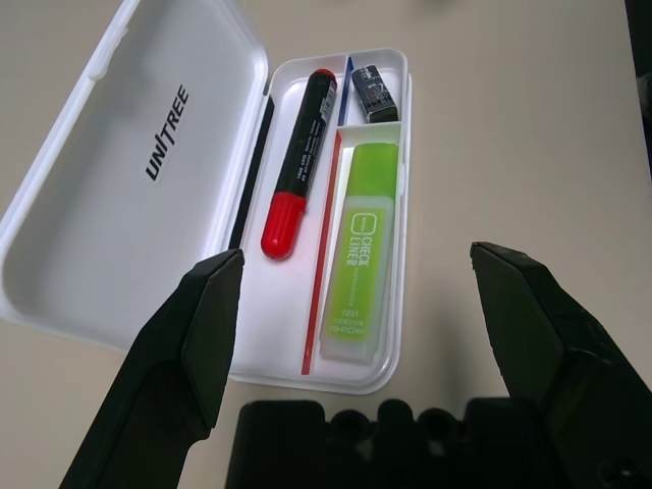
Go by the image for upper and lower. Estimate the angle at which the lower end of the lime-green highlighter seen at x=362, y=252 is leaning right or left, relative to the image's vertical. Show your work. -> Ends: lower x=347, y=361; upper x=377, y=142
Result: Left by 8 degrees.
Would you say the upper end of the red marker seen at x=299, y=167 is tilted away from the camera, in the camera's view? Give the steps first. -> Ends: upper x=326, y=69; lower x=273, y=258
Axis, lower to upper (right, down, forward): x=0.20, y=-0.90, z=0.40
Result: Yes.
